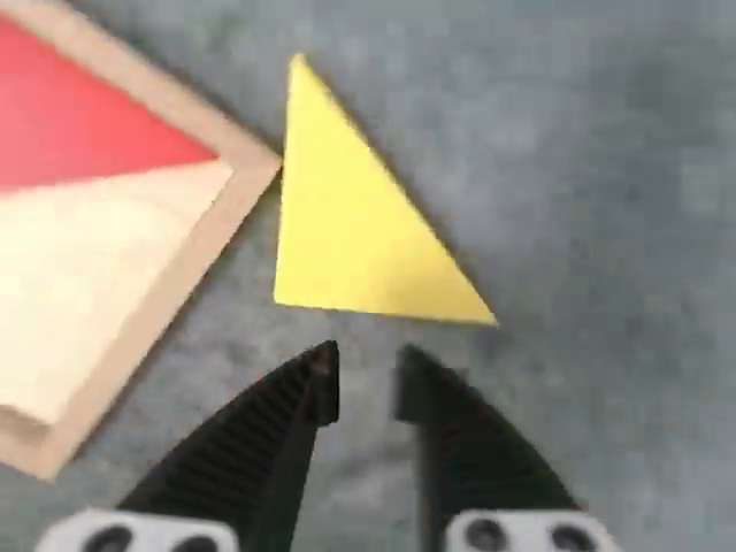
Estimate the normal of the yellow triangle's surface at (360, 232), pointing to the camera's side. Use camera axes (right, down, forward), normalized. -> [0.14, 0.30, -0.94]
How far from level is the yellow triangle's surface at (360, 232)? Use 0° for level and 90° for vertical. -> 0 deg
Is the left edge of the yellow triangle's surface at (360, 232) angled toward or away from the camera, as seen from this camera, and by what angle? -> 8 deg toward
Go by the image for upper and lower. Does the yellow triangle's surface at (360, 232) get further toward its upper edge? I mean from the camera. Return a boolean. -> false
